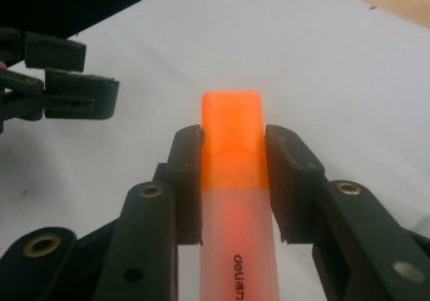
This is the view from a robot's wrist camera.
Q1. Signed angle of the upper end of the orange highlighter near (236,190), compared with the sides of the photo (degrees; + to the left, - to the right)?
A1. 1

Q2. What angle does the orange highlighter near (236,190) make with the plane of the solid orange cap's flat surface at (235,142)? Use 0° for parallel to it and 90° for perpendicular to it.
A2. 0 deg

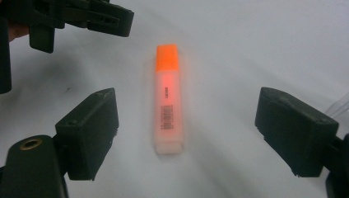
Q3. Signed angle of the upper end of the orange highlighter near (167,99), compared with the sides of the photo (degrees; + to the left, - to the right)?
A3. 0

